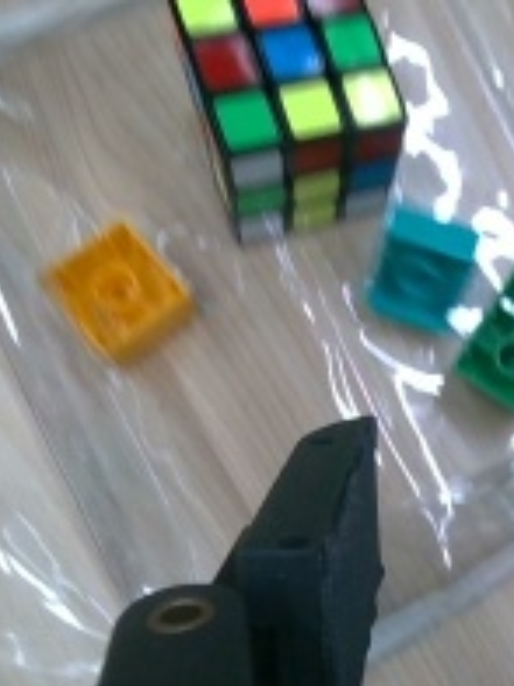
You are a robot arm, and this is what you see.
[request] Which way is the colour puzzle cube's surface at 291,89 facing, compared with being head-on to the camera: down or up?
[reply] Up
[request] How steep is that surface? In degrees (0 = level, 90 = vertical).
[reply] 1°
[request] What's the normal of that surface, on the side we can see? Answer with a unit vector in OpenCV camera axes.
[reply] x=-0.03, y=-0.26, z=-0.96
